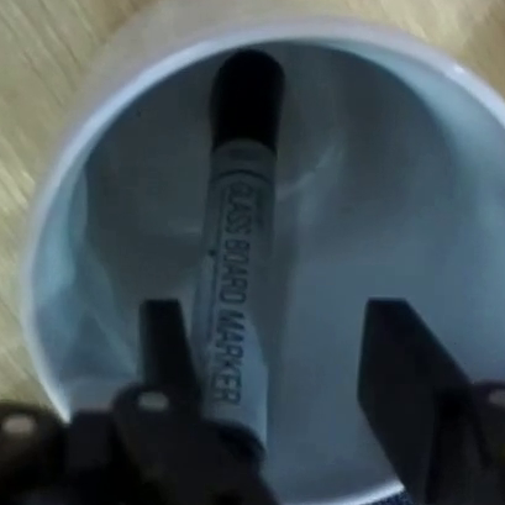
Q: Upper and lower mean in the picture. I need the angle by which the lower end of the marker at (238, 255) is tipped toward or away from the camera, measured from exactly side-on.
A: 47 deg toward the camera
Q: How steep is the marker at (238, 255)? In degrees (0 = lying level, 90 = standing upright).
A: 65 deg
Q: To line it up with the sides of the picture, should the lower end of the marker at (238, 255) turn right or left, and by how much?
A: turn it 3 deg right
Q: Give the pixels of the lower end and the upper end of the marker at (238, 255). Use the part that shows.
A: (227, 459) and (249, 51)
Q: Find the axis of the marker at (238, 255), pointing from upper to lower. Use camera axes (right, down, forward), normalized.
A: [-0.03, 0.71, -0.70]
